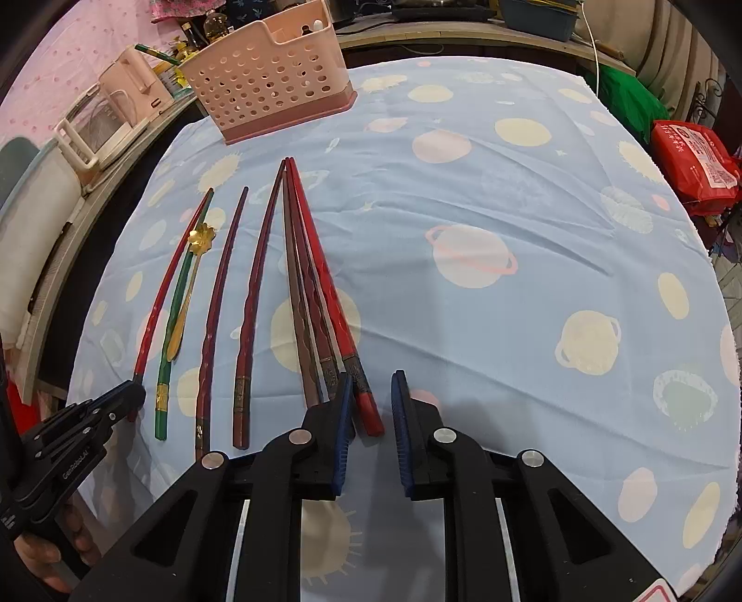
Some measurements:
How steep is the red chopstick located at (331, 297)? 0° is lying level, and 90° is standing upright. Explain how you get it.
Ends: upper (290, 157); lower (379, 435)
Axis, lower to upper (right, down, forward): (-0.33, -0.79, 0.51)
Up: (-0.22, -0.45, -0.86)
Result: 1 degree
